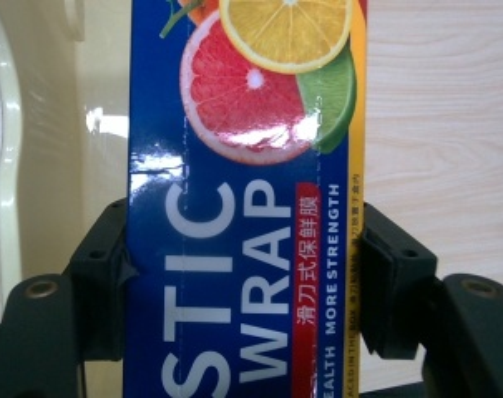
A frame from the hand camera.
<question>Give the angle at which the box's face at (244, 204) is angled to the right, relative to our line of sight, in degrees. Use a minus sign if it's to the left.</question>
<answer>8</answer>
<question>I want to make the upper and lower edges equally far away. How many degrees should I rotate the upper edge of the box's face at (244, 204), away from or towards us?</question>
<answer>0°</answer>
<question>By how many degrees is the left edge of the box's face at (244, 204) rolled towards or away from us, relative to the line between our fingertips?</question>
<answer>0°</answer>
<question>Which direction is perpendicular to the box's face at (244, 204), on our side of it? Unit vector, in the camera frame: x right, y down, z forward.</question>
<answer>[0.15, -0.02, -0.99]</answer>
